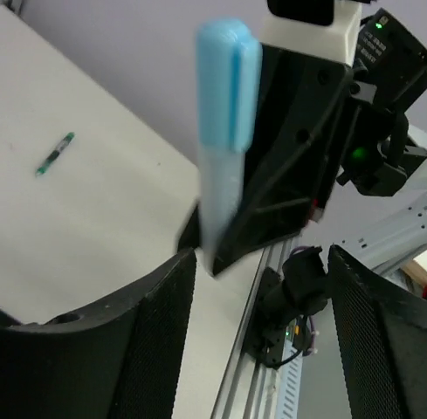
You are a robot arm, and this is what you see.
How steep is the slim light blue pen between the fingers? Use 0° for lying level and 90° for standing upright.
60°
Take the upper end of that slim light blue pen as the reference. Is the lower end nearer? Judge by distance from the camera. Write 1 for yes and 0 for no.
0
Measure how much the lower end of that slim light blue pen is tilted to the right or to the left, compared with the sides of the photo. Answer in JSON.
{"direction": "left", "degrees": 6}
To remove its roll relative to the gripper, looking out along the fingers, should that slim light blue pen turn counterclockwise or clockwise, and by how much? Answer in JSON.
{"turn": "CCW", "degrees": 10}
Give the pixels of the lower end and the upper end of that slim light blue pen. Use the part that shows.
(209, 270) and (237, 19)
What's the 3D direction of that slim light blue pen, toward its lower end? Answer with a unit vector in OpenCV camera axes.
(-0.07, 0.71, 0.70)
